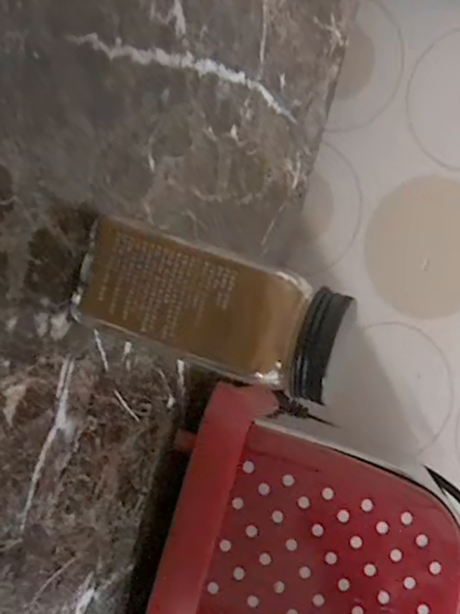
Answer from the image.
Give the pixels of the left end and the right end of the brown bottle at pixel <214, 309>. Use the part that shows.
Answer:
<86, 259> and <335, 356>
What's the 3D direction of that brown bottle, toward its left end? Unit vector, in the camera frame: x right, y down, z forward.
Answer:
[-0.90, -0.32, 0.28]
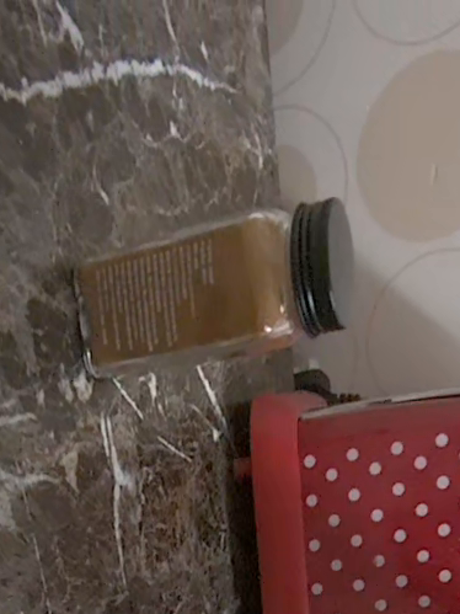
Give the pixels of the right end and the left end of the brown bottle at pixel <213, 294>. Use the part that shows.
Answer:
<353, 262> and <80, 325>
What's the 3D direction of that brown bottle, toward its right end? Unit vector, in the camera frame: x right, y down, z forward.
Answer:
[0.94, -0.15, -0.30]
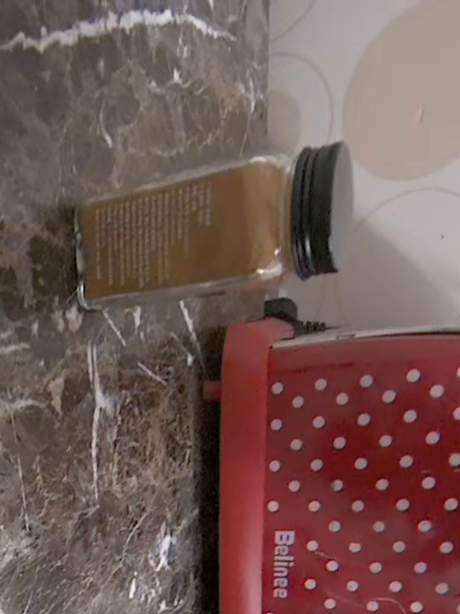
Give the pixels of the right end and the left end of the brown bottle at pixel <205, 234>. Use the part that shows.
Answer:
<351, 207> and <76, 257>
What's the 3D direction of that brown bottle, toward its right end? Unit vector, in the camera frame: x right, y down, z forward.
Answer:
[0.96, -0.05, -0.28]
